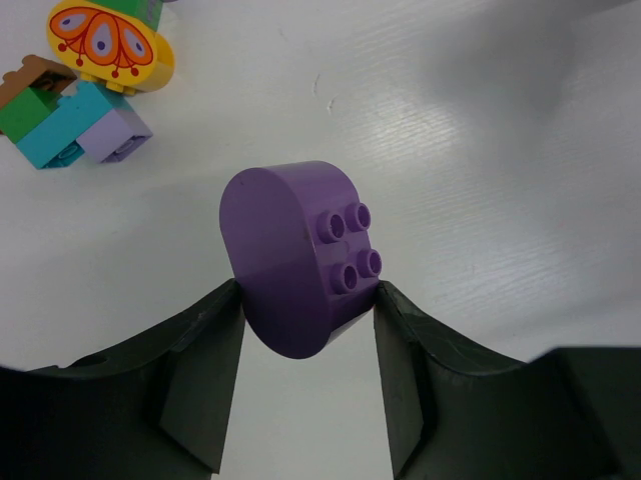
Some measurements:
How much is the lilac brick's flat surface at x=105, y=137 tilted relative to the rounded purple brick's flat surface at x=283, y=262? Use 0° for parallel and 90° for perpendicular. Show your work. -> Normal (right, down, forward): (0.04, 0.26, -0.97)
Other normal: (-0.55, 0.27, -0.79)
Result: 35°
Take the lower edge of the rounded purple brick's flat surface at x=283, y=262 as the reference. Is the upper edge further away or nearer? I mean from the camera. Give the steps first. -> Normal (right, down, forward): (-0.55, 0.27, -0.79)
Result: Nearer
